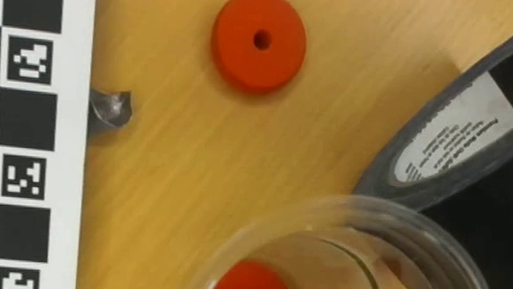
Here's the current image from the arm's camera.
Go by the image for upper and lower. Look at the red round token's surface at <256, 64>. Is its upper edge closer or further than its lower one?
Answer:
Further.
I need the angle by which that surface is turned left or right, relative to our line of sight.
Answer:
Right by 14°.
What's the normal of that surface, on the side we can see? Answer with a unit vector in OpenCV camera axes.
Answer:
[0.24, -0.10, -0.97]
